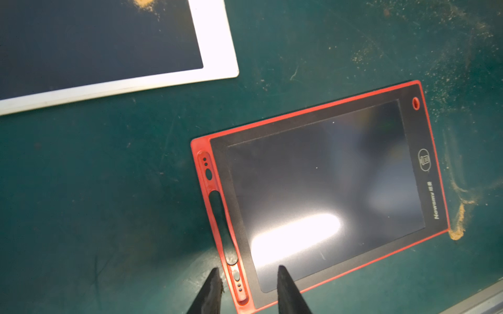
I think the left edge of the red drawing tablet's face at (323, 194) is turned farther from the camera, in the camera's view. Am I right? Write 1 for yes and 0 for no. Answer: 0
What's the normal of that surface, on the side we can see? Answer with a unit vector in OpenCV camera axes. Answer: [0.16, -0.05, -0.99]
